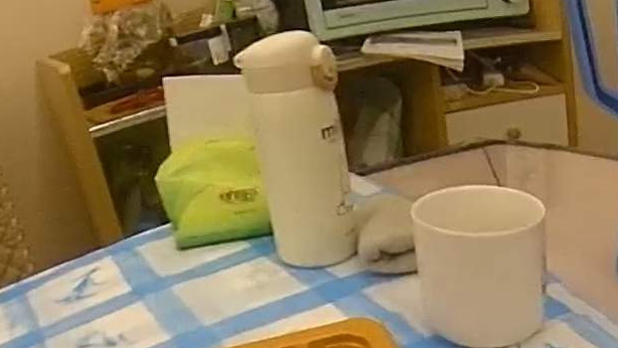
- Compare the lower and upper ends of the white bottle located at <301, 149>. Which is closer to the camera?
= the upper end
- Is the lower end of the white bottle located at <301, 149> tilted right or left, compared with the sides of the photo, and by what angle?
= 8° right
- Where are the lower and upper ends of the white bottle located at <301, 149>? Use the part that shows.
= <317, 267> and <282, 32>
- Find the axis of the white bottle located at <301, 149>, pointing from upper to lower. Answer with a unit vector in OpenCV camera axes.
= (0.12, 0.95, 0.30)
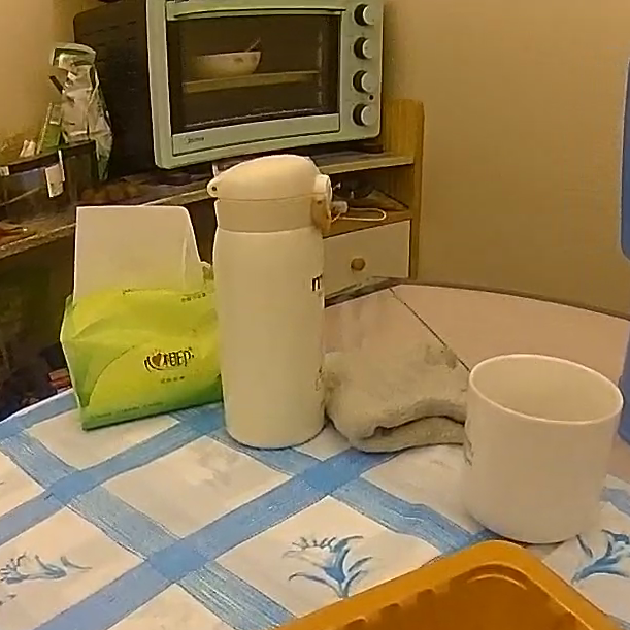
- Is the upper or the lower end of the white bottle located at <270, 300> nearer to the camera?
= the upper end
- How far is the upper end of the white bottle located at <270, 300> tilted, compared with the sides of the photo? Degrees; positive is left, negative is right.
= 0
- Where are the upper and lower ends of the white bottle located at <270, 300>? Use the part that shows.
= <273, 155> and <271, 447>
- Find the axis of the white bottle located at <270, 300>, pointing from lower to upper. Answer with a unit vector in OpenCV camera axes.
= (0.02, -0.95, -0.31)
